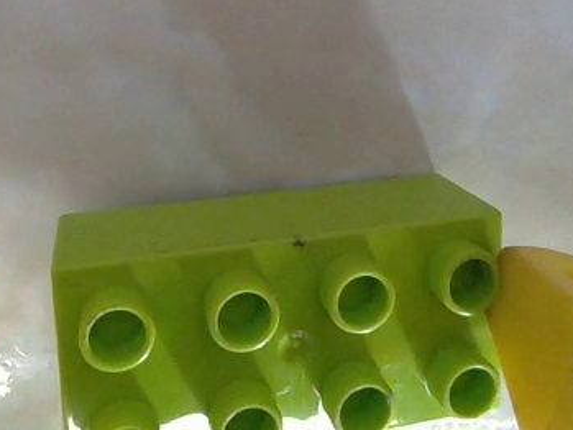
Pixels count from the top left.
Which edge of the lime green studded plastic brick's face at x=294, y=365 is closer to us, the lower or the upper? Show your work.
Normal (right, down, forward): [0.22, 0.35, -0.91]
Result: upper
